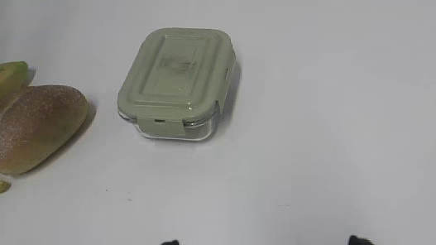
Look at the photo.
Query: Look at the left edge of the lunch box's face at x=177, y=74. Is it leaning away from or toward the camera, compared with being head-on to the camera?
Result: away from the camera
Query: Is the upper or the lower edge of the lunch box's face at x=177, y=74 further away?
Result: the upper edge
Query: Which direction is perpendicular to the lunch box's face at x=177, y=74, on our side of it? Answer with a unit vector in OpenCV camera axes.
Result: (-0.13, -0.67, -0.73)
